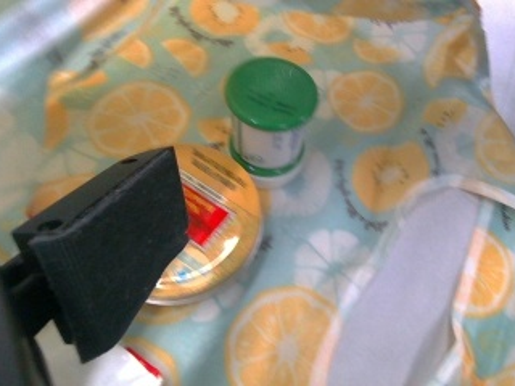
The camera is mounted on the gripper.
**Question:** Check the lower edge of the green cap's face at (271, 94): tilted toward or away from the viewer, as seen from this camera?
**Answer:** toward the viewer

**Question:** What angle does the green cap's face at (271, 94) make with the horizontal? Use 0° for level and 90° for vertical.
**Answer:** 5 degrees

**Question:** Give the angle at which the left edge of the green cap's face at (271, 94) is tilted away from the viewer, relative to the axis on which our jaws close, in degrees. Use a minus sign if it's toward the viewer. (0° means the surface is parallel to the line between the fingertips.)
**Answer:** -10

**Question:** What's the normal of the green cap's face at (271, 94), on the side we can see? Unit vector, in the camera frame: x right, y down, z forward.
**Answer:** x=-0.02, y=-0.41, z=-0.91

